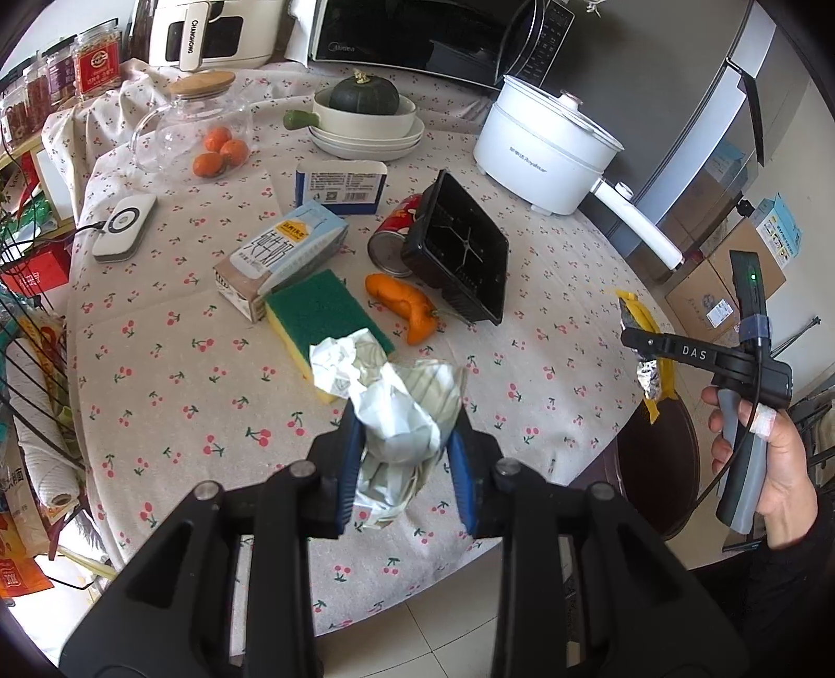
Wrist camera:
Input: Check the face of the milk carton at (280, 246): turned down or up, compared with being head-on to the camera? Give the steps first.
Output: Normal (right, down, forward): [0.34, -0.46, -0.82]
Result: Up
